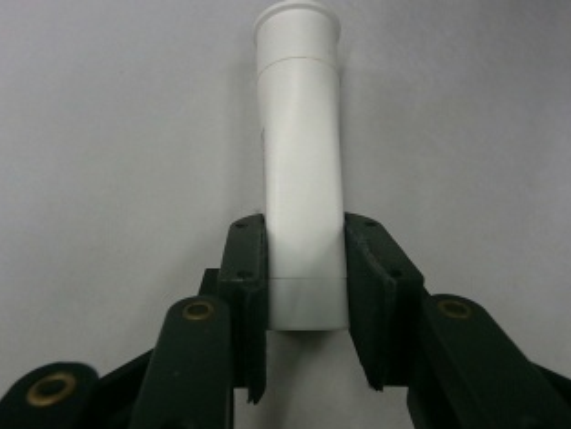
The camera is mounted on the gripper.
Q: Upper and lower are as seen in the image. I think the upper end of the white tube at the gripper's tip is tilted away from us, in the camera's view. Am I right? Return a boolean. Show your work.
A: Ends: upper x=290, y=1; lower x=312, y=330
Axis, lower to upper (right, down, forward): (-0.05, -0.96, 0.26)
Result: True
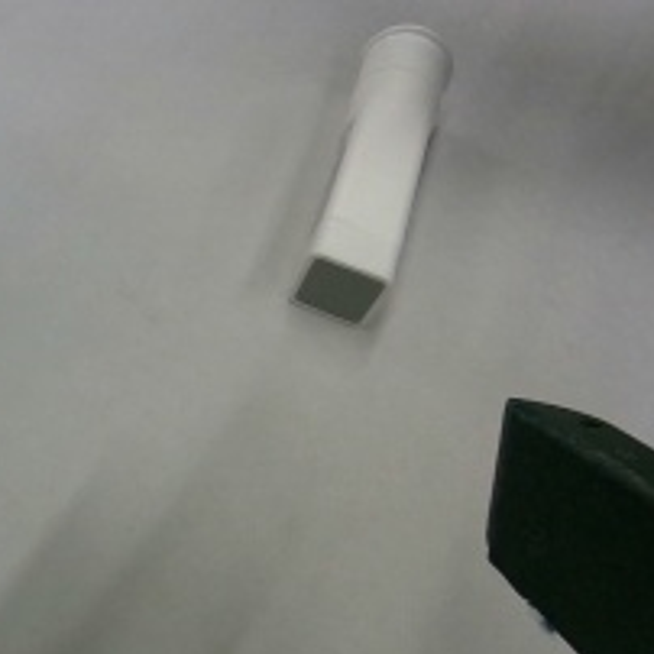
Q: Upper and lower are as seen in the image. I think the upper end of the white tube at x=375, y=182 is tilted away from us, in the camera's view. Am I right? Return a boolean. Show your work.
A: Ends: upper x=421, y=27; lower x=334, y=318
Axis, lower to upper (right, down, forward): (0.23, -0.77, 0.59)
Result: True
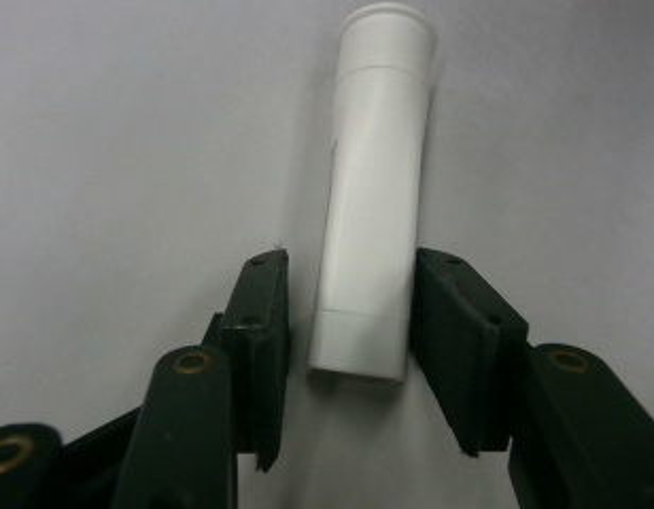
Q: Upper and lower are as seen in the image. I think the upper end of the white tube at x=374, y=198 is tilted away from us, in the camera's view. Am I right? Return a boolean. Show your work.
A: Ends: upper x=393, y=3; lower x=357, y=375
Axis, lower to upper (right, down, forward): (0.12, -0.94, 0.31)
Result: True
